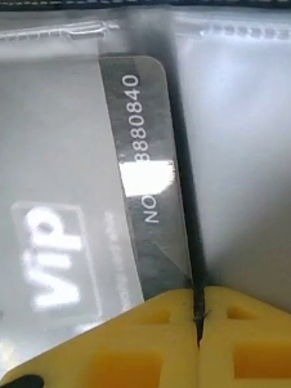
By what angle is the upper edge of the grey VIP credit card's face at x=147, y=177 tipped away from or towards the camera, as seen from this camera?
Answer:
26° towards
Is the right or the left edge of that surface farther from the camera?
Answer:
left
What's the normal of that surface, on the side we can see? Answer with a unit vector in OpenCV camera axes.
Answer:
(-0.28, 0.45, -0.85)
